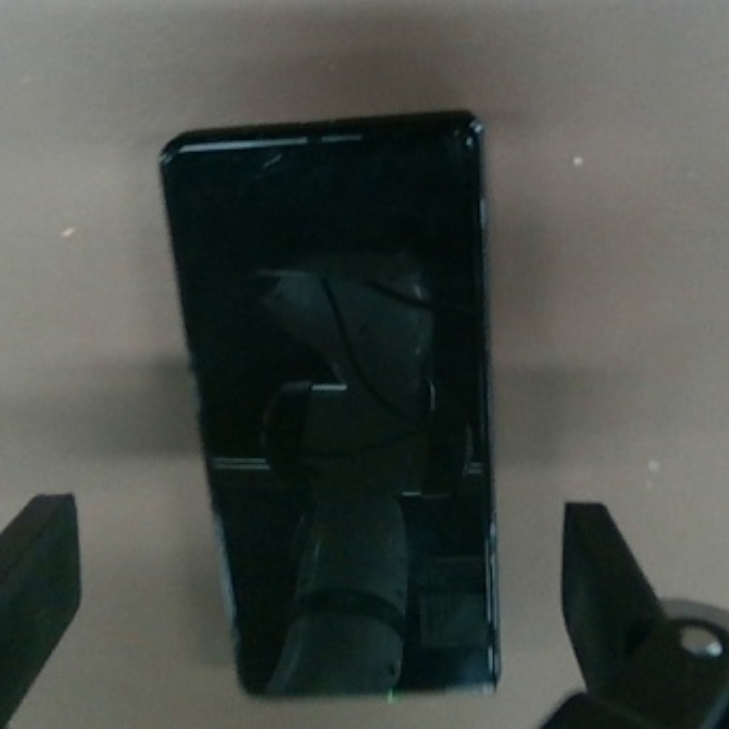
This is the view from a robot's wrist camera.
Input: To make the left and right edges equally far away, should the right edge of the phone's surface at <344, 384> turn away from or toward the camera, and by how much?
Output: turn it 3 degrees away from the camera
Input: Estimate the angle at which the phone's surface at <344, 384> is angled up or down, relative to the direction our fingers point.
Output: 9 degrees down
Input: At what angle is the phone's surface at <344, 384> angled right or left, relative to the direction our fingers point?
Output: 1 degree left
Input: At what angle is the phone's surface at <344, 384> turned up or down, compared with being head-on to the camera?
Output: 27 degrees down
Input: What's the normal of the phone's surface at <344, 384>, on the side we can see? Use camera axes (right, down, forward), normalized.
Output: (-0.03, 0.43, -0.90)
